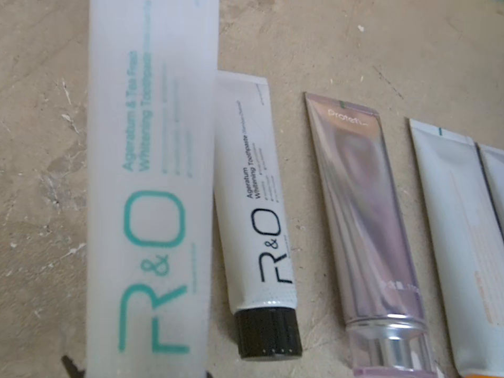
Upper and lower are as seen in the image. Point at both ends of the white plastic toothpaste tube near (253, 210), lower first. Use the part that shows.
(265, 360) and (242, 67)
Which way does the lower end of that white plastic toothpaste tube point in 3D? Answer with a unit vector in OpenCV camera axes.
[0.07, 0.84, -0.54]
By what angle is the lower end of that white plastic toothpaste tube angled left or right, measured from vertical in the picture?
5° right
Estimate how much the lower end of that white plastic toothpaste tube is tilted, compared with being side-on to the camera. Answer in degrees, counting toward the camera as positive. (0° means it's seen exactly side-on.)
34
